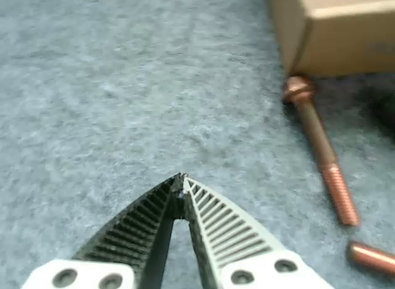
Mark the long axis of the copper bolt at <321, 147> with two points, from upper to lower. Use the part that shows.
<293, 75> and <352, 226>
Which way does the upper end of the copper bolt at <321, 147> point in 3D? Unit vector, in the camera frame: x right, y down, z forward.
x=-0.28, y=-0.94, z=0.18
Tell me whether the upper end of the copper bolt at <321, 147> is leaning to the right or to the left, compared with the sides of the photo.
Left.
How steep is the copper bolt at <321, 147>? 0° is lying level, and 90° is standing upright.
5 degrees.
